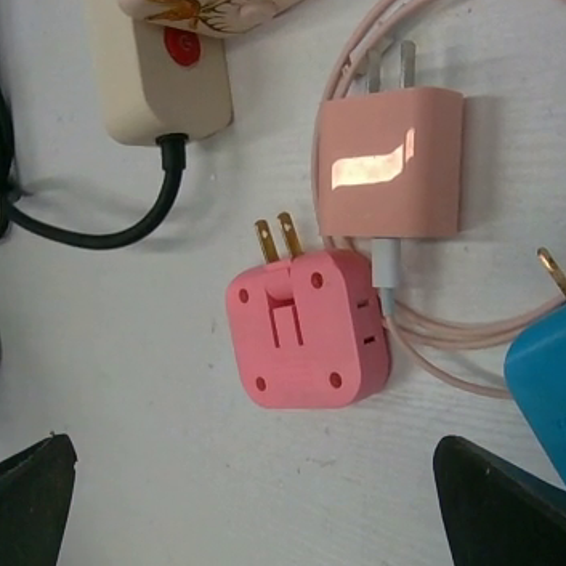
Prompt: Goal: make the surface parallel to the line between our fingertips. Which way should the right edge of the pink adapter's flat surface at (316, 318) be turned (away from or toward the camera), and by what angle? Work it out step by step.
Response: Normal (right, down, forward): x=-0.70, y=0.11, z=-0.71
Line between the fingertips: x=1.00, y=0.00, z=0.03
Result: Turn it 46 degrees away from the camera.

